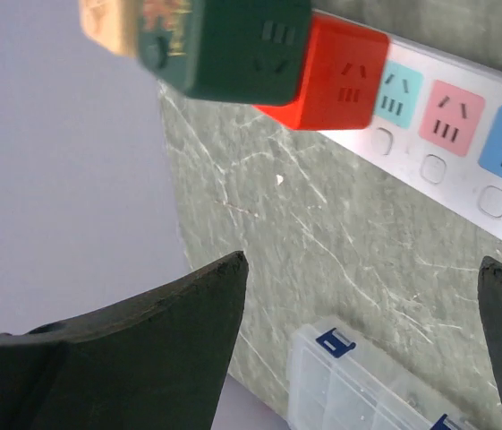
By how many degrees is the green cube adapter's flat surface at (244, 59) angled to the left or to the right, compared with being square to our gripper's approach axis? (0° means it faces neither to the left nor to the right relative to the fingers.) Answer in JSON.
{"direction": "right", "degrees": 45}

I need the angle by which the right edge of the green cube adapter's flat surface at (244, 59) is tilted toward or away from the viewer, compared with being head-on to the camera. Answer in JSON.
{"direction": "away", "degrees": 29}

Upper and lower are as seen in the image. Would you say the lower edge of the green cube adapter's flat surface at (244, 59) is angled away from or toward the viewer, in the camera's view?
Away.

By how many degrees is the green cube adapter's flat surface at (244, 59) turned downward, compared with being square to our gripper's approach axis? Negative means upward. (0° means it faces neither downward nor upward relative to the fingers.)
-8

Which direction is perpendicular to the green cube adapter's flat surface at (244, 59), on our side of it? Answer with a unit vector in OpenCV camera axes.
[0.49, 0.49, -0.72]

